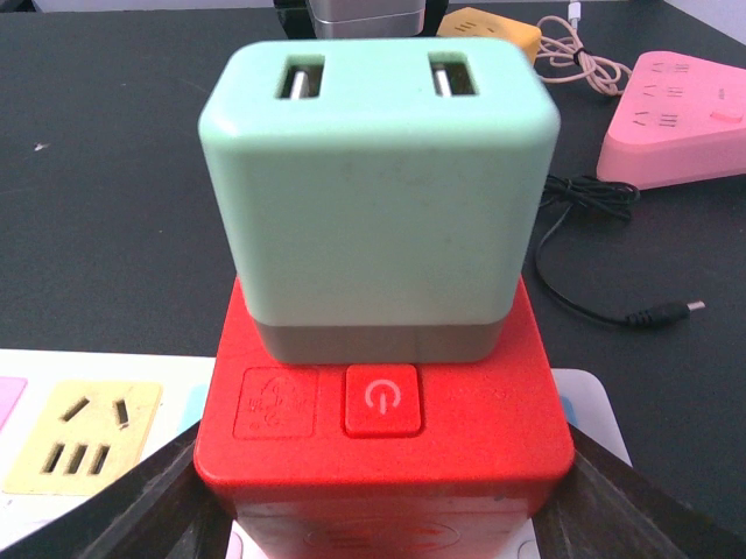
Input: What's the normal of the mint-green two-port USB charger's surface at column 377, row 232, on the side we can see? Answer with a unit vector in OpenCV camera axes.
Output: x=0.02, y=0.70, z=-0.71
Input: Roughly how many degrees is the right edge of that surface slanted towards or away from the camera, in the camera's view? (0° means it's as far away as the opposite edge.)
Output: away by 2 degrees
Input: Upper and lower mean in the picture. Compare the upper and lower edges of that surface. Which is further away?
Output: lower
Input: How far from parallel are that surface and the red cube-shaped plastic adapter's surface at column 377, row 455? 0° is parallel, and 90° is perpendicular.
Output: 87 degrees
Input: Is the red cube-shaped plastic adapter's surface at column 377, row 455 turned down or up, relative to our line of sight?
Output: up
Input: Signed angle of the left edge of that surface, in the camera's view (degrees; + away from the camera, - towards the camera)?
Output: 0
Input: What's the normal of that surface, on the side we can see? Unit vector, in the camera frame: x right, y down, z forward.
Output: x=-0.01, y=-0.67, z=-0.74
